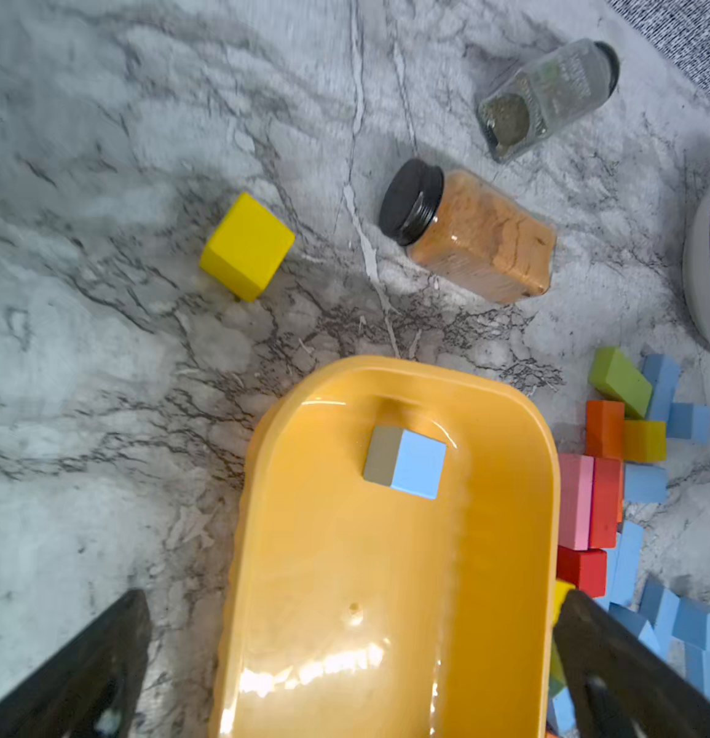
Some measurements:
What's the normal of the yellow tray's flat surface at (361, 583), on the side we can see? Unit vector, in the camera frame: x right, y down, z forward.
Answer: (0.46, -0.02, -0.89)
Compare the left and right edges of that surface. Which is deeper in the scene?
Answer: right
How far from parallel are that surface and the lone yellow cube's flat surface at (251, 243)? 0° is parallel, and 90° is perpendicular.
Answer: 1°
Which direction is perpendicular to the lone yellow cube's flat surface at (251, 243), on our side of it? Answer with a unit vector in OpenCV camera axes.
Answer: (0.45, -0.02, -0.89)
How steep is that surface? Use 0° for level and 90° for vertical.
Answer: 2°
